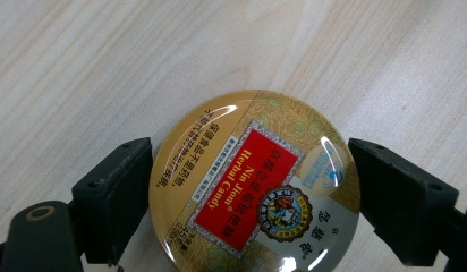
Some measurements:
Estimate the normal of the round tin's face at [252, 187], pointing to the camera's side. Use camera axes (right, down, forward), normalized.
x=0.04, y=-0.09, z=-1.00
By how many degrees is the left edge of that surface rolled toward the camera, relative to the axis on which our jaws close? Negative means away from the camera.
1
